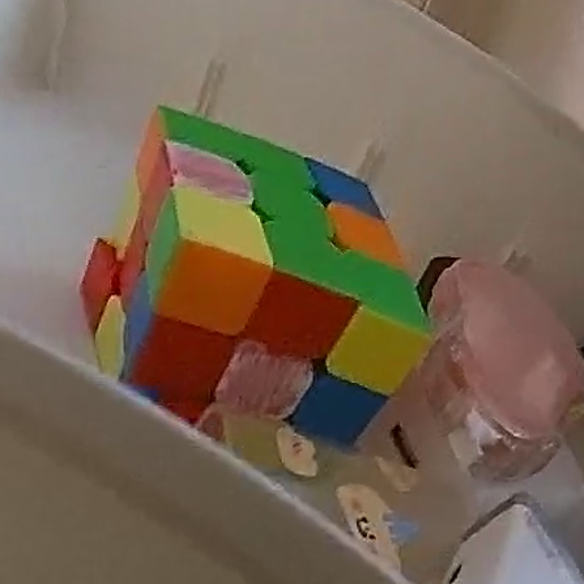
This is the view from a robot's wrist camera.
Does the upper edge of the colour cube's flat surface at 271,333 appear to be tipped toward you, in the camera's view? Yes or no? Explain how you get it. Normal (right, down, forward): x=0.19, y=0.57, z=-0.80
Result: yes
